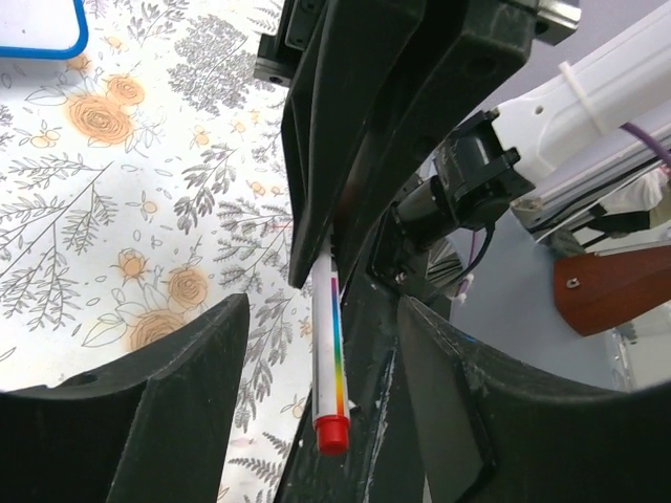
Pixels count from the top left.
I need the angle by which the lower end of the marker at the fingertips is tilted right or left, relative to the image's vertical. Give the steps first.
Ends: lower (332, 455); upper (323, 233)
Result: 2 degrees right.
